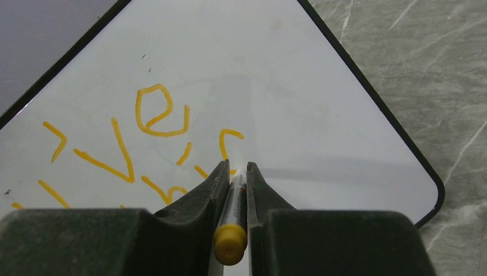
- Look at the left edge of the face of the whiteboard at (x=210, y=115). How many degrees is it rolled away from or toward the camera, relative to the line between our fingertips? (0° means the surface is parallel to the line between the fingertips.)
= toward by 2 deg
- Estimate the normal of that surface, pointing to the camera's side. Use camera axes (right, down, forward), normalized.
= x=0.01, y=0.21, z=-0.98
